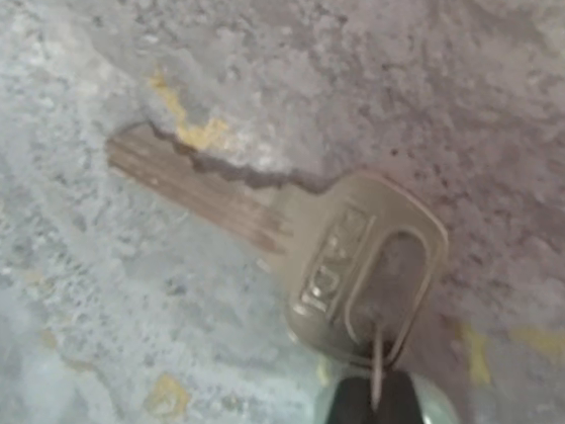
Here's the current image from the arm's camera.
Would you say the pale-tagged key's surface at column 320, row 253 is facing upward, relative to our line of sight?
No
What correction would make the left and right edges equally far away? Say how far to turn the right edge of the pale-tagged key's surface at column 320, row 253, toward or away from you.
Turn it away from me by 12°
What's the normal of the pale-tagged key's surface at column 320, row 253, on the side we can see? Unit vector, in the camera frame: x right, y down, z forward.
x=-0.24, y=0.45, z=-0.86
